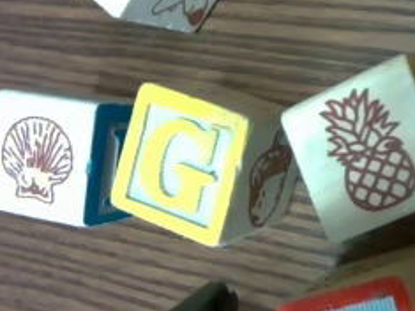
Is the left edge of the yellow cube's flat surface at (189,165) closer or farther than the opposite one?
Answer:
farther
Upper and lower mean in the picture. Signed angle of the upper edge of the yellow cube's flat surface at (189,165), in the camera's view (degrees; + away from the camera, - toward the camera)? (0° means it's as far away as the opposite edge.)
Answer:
-7
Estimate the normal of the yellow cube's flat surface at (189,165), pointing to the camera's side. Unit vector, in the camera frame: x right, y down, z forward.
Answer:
x=-0.56, y=0.08, z=-0.83
